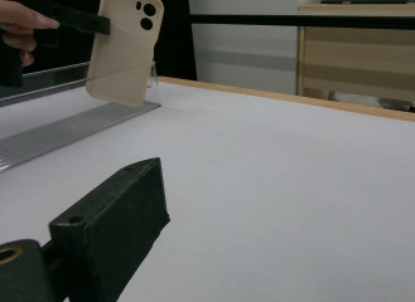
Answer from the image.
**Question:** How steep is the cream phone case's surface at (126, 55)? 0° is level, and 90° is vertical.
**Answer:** 72°

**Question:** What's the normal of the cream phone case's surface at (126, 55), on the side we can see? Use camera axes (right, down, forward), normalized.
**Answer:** x=0.13, y=0.17, z=-0.98

